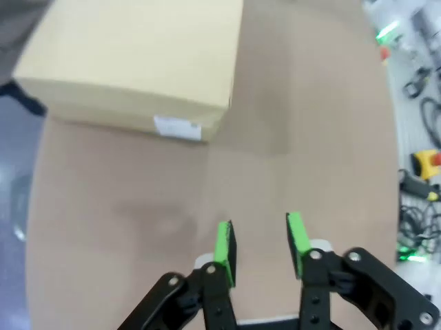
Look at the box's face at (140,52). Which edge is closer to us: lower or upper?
the lower edge
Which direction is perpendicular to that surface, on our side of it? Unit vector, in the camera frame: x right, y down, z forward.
x=0.24, y=-0.18, z=-0.95
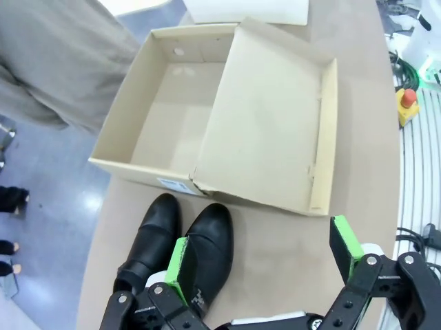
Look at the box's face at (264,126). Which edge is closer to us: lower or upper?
the lower edge
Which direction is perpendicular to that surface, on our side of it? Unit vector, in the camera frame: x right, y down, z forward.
x=0.36, y=-0.20, z=-0.91
